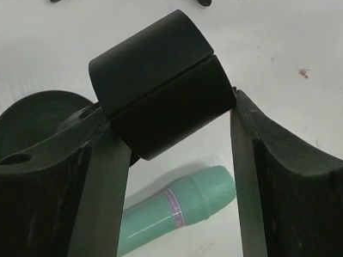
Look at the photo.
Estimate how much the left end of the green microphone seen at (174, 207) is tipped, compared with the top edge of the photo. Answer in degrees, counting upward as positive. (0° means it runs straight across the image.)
-27

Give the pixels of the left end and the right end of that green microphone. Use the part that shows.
(112, 238) and (232, 178)

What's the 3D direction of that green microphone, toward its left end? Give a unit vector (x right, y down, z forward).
[-0.91, 0.37, -0.18]

